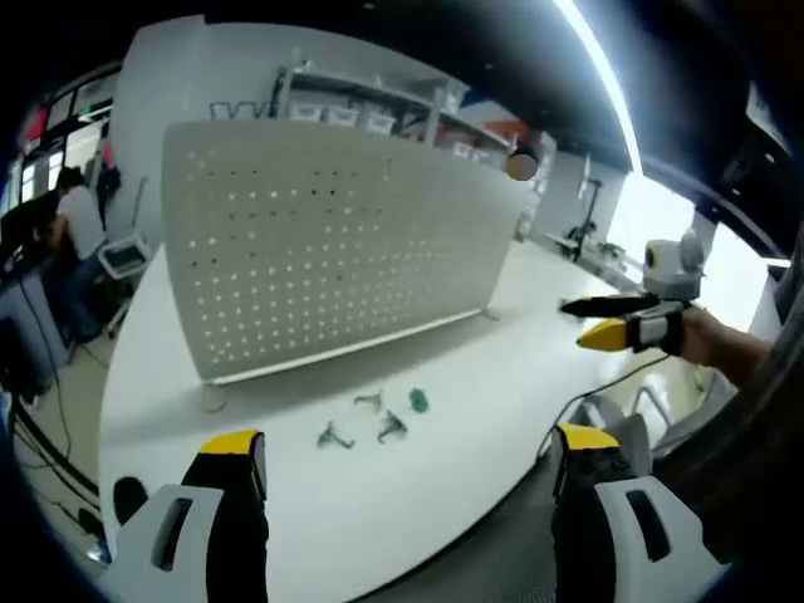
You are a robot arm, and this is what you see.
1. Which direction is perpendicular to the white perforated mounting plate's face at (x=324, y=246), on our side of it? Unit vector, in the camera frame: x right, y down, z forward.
[0.59, 0.50, -0.64]
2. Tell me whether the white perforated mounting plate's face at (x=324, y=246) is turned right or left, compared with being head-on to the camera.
right
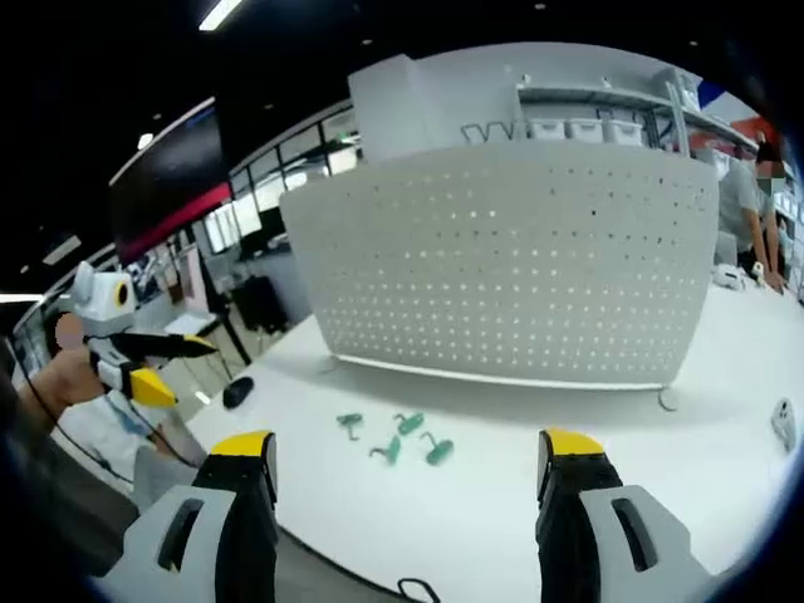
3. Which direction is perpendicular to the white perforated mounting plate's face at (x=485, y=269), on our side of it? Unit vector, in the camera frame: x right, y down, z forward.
[-0.41, 0.47, -0.78]
